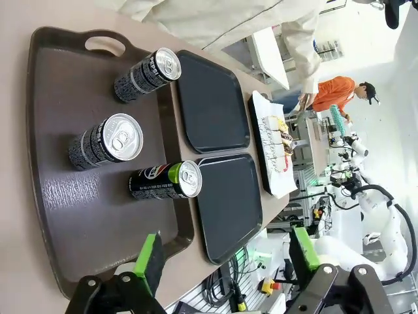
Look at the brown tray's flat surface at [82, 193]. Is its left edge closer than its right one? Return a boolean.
True
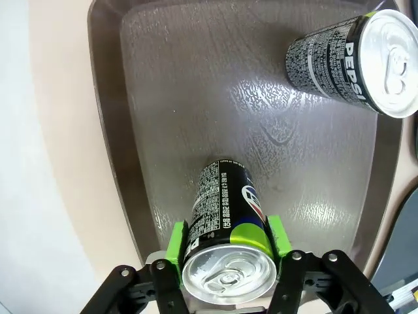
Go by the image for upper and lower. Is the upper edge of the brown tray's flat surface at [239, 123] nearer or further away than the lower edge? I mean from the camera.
Nearer.
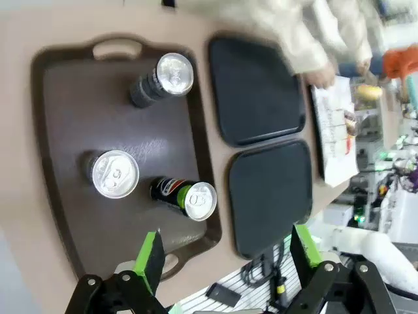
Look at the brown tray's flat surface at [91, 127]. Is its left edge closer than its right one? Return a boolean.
True
